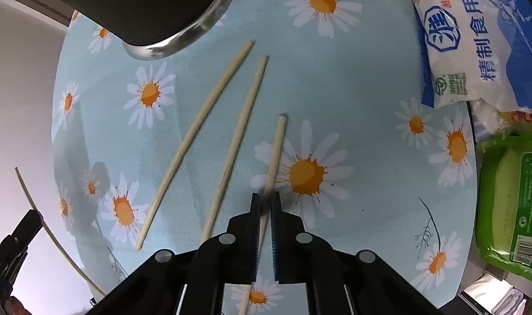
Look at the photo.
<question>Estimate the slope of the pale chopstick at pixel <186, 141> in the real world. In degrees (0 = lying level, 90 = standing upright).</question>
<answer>0°</answer>
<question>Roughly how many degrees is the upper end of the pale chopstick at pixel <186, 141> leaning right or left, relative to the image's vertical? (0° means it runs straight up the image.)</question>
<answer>Right by 29°</answer>
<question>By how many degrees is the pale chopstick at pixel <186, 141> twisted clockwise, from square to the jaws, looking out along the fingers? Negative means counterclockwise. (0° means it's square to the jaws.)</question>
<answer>33</answer>
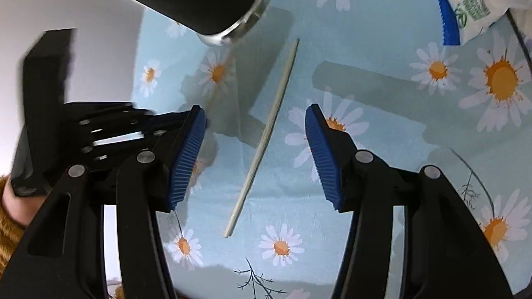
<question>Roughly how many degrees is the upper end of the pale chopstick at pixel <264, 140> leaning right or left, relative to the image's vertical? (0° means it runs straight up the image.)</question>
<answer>Right by 20°</answer>
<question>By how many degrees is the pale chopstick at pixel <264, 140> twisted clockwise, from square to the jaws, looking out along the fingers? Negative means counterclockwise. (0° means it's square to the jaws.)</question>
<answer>20</answer>
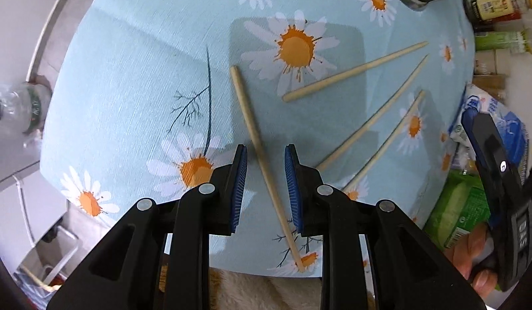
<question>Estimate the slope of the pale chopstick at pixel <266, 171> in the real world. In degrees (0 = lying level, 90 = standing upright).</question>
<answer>0°</answer>
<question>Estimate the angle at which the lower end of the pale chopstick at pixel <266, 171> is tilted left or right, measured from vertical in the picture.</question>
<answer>Right by 19°</answer>
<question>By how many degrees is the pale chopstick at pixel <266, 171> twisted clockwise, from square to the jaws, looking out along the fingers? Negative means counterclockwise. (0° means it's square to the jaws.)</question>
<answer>-17</answer>
